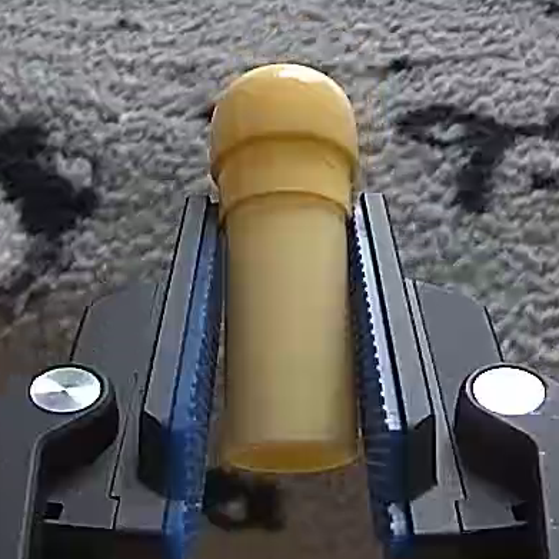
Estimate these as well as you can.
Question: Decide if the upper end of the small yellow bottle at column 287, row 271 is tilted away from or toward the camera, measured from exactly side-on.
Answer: away from the camera

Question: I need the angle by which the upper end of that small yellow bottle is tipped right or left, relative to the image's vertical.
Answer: 2° left

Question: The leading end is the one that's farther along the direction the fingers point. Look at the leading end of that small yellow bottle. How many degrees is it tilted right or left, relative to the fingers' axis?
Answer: 1° left

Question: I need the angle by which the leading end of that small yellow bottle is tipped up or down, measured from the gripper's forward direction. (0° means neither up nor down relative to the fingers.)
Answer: 31° up

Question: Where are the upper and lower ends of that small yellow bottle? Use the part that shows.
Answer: column 282, row 63 and column 293, row 477

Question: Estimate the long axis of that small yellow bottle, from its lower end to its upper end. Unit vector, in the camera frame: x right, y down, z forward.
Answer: (-0.02, -0.90, 0.44)

